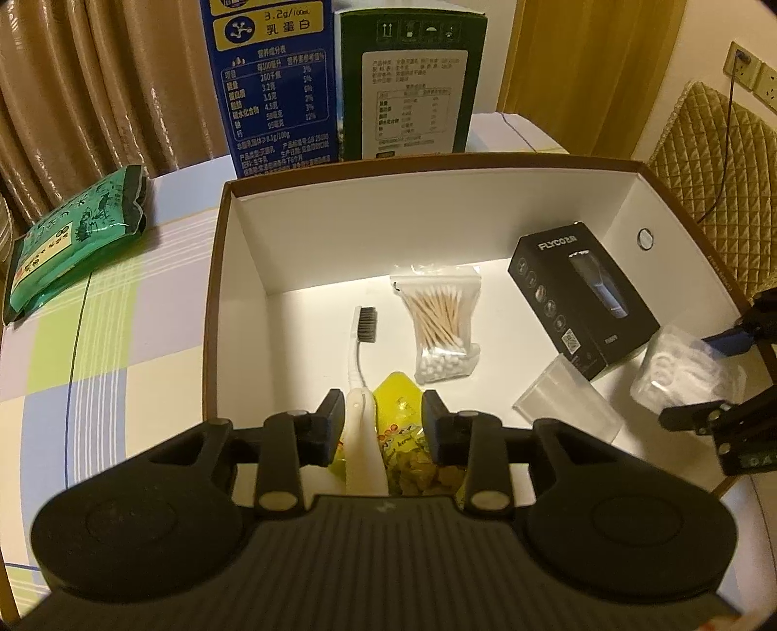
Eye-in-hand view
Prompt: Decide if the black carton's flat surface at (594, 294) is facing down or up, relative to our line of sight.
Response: up

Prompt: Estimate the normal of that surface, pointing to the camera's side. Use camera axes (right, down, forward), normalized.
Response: x=0.01, y=-0.52, z=-0.86

